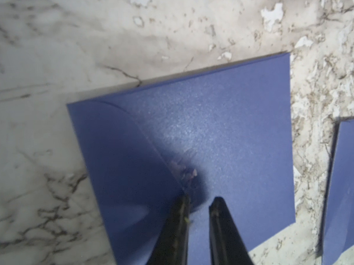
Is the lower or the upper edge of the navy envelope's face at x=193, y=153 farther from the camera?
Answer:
Lower
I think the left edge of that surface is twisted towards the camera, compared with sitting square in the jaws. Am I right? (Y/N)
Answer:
Y
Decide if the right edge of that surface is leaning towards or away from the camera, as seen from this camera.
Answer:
Away
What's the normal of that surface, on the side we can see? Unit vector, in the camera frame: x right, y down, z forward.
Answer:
x=0.32, y=0.30, z=-0.90
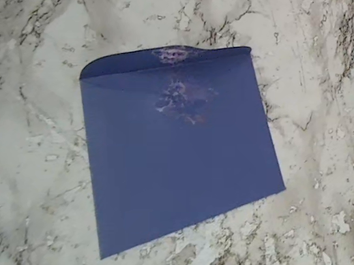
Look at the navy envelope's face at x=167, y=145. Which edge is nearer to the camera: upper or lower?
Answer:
Lower
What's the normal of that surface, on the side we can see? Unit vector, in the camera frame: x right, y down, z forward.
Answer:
x=0.12, y=-0.32, z=-0.94
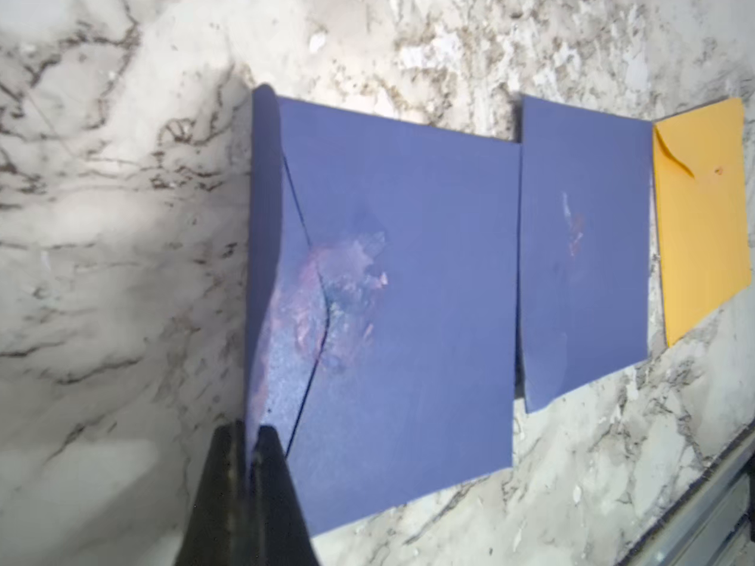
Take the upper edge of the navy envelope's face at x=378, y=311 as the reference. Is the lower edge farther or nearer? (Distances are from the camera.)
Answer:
Farther
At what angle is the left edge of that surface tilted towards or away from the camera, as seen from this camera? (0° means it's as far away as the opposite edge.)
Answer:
46° towards
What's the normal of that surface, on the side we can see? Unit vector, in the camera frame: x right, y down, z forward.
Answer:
x=0.71, y=0.11, z=-0.69
